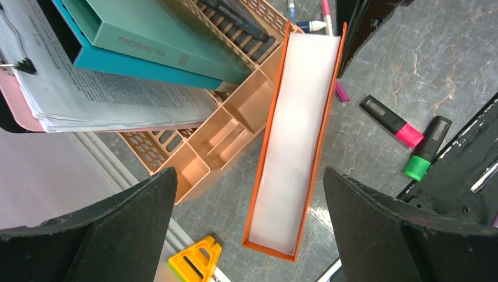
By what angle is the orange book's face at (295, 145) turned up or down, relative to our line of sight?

1° up

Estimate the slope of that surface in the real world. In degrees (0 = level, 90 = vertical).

4°

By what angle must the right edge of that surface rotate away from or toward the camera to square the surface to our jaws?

Turn it 17° away from the camera

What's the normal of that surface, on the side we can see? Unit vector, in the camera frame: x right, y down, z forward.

x=-0.31, y=-0.03, z=-0.95

